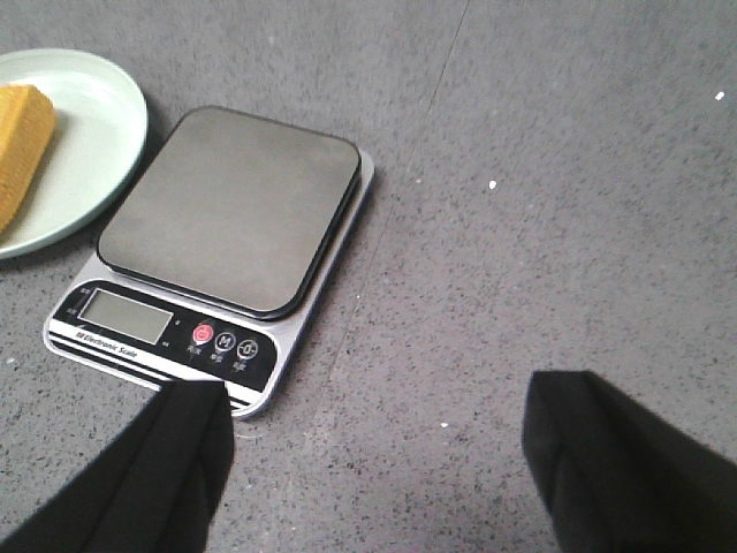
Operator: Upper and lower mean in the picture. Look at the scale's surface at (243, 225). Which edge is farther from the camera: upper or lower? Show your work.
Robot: Normal (right, down, forward): x=-0.03, y=-0.48, z=-0.88
Result: The upper edge.
